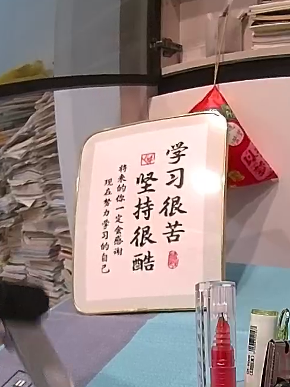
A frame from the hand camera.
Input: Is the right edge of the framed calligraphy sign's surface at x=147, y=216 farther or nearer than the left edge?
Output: Nearer.
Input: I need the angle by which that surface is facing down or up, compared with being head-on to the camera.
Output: Up by 14 degrees.
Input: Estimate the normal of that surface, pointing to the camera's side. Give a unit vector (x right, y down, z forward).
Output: [-0.39, -0.28, -0.88]
